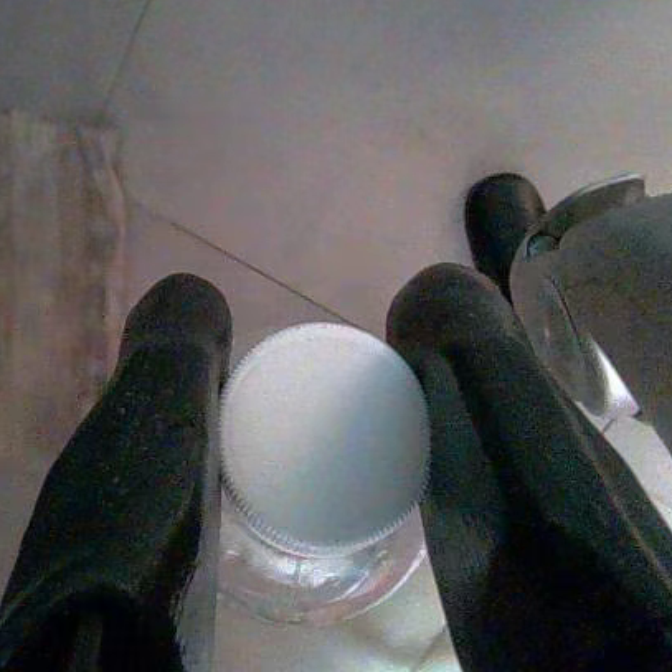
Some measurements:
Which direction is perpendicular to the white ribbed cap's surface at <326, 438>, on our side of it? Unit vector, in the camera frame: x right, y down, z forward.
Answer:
(0.15, -0.27, -0.95)
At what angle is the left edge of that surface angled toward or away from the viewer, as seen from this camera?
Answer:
Toward the viewer by 8°.
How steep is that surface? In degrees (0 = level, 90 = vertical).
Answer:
37°.
